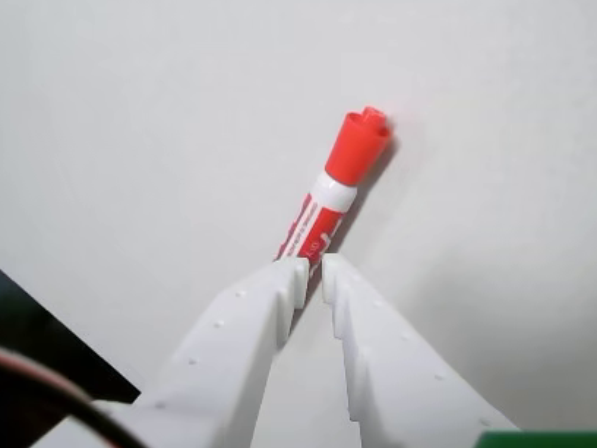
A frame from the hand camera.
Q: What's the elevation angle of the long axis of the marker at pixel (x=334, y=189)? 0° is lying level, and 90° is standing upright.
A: 5°.
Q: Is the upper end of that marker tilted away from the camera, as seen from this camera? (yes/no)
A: No.
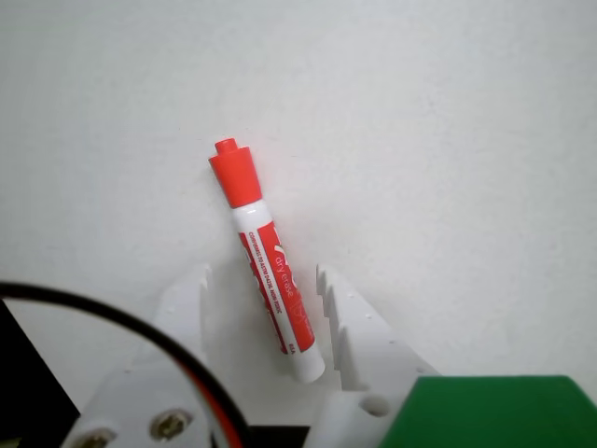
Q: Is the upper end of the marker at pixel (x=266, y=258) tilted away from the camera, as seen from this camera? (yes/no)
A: No.
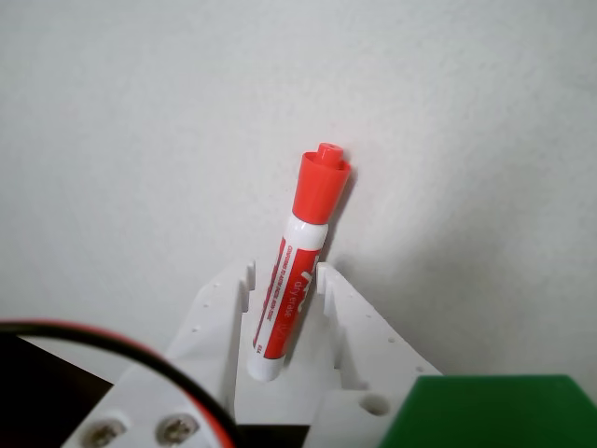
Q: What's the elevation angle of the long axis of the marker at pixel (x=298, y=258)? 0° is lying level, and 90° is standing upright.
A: 1°.
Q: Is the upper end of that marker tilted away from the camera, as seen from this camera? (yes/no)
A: No.
